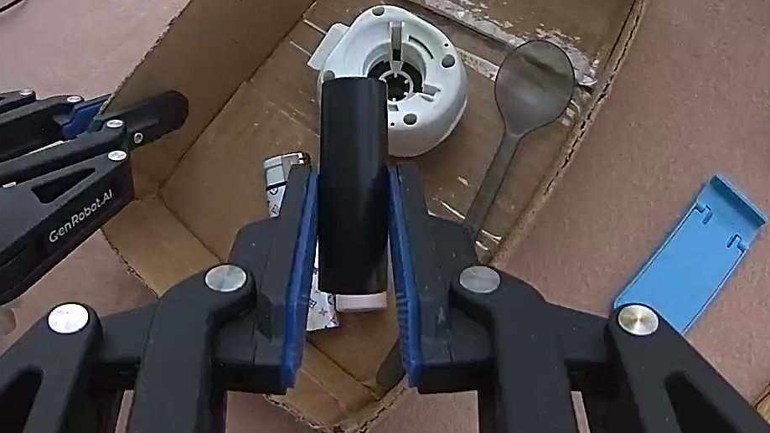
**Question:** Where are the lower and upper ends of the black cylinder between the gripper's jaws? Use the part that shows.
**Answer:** (354, 295) and (352, 77)

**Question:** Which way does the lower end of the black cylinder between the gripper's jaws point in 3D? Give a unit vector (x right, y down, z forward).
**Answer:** x=0.02, y=1.00, z=0.05

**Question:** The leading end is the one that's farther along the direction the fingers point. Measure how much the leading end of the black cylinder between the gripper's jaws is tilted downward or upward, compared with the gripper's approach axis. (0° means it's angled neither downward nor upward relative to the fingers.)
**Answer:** Up by 59 deg.

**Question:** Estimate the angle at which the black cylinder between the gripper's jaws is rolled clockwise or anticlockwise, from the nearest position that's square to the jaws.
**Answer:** Anticlockwise by 1 deg.

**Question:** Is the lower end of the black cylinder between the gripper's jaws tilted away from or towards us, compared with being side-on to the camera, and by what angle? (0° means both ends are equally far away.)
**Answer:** 0 deg.

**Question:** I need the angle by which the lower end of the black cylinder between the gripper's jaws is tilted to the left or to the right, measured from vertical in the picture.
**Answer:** Right by 1 deg.

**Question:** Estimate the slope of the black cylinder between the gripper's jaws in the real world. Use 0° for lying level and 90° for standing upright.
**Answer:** 15 deg.

